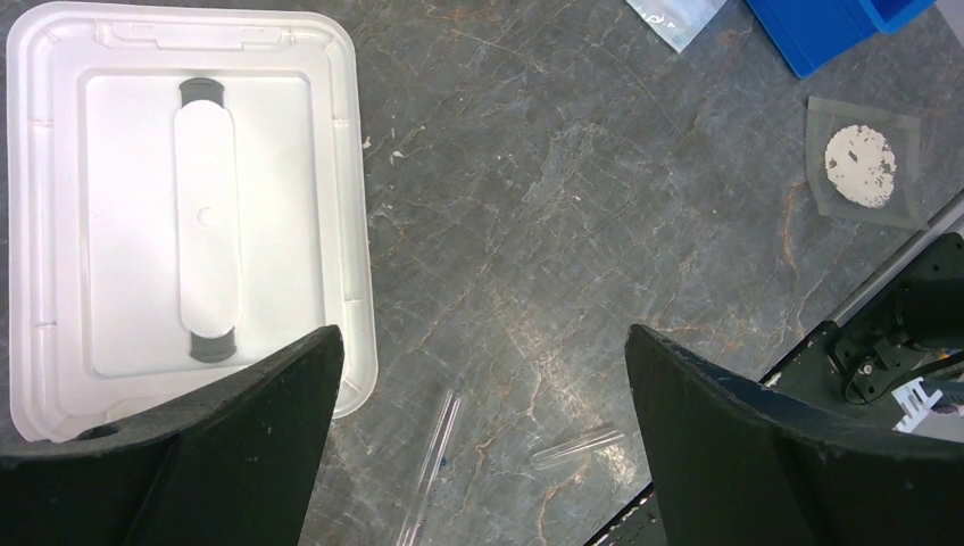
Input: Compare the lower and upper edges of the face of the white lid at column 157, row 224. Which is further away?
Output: upper
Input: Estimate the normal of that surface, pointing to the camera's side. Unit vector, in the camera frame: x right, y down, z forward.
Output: (0.22, -0.11, -0.97)
